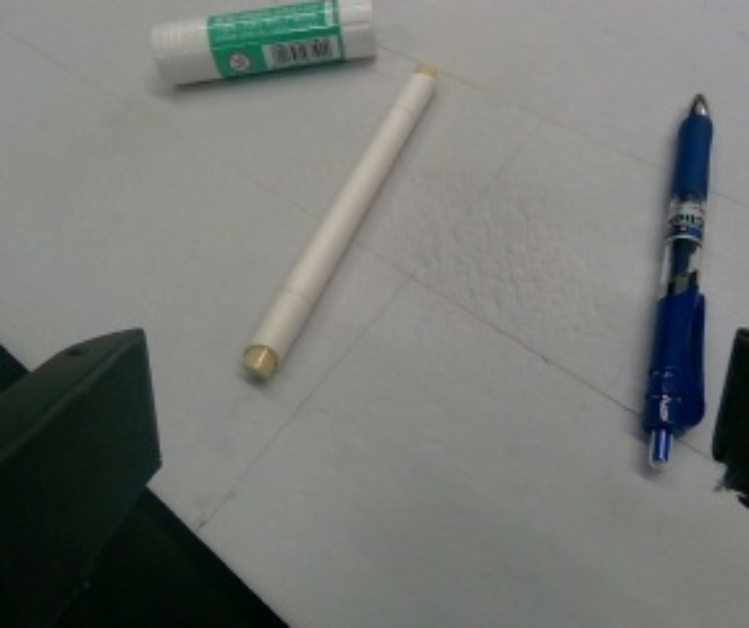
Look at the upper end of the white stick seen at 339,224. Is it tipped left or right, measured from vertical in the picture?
Right.
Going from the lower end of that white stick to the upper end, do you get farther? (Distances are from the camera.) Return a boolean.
True
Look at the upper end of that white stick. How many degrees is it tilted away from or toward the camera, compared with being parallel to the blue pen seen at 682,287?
Toward by 2°.
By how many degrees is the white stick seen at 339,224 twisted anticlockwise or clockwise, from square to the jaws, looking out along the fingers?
Clockwise by 31°.
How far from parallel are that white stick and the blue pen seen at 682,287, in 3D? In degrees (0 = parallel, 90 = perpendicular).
8°.
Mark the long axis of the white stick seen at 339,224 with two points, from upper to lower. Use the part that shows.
431,65 and 253,374
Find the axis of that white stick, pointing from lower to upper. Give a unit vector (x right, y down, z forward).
x=0.42, y=-0.82, z=0.38
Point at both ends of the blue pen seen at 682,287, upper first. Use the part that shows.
696,95 and 668,471
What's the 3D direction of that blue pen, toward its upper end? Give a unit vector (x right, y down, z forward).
x=0.28, y=-0.87, z=0.40
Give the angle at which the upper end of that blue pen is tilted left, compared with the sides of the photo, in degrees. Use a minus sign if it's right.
-4
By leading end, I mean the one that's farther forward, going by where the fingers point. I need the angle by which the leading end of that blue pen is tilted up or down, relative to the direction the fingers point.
Up by 48°.
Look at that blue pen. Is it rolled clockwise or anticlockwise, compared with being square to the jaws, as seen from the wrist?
Clockwise.
